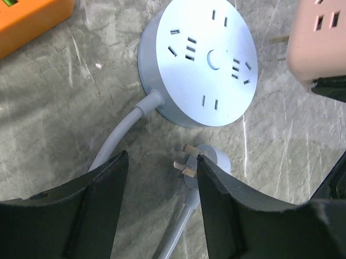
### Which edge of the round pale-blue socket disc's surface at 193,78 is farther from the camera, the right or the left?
Right.

